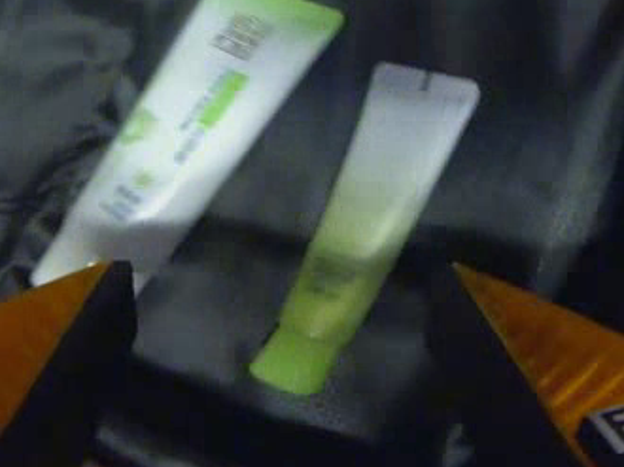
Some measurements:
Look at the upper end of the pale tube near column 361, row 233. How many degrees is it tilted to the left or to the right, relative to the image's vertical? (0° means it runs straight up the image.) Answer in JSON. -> {"direction": "right", "degrees": 25}
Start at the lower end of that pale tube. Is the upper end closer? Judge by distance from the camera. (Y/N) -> Y
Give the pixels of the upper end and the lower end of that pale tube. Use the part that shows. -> column 431, row 69 and column 279, row 392
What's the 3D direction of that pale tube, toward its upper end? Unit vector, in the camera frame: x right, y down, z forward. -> (0.35, -0.90, -0.25)
